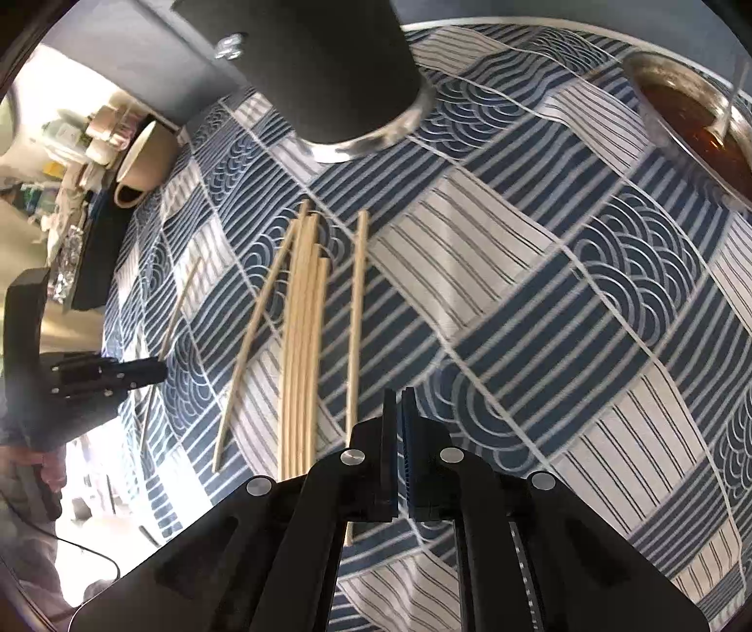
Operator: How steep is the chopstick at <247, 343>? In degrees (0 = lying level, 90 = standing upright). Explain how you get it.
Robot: Ends: lower <214, 473>; upper <297, 218>
Axis, upper to lower (right, down, forward): x=-0.36, y=0.93, z=-0.05
Up: x=-0.37, y=-0.19, z=-0.91
Result: 0 degrees
